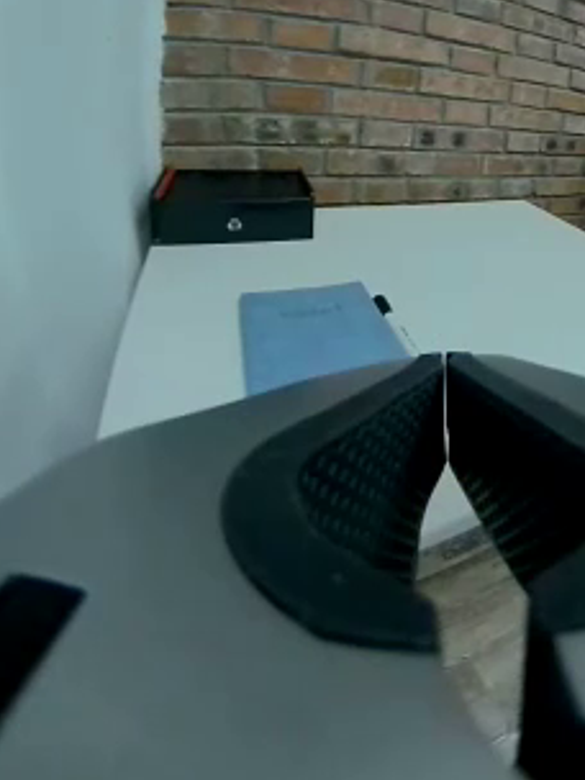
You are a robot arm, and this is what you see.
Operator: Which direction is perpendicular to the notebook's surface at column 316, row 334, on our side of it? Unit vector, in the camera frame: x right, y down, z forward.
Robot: x=-0.06, y=-0.67, z=-0.74
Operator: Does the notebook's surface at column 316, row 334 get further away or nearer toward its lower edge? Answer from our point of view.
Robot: Nearer
